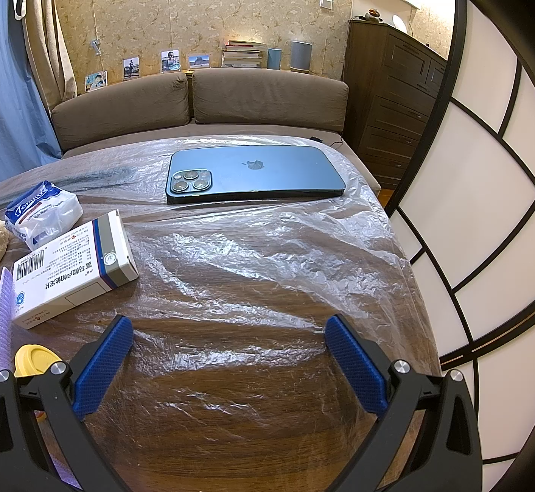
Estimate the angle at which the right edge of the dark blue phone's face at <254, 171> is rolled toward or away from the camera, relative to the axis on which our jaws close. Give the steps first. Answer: Normal (right, down, forward): [0.12, -0.59, -0.80]
Line between the fingertips: [0.99, 0.01, 0.15]
Result: 0 degrees
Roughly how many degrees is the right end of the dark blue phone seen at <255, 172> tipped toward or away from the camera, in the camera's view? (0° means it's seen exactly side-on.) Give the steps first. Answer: Ends: right <345, 174>; left <164, 178>
Axis, left to right (right, down, forward): [0.98, -0.06, 0.19]
Result: 10 degrees away
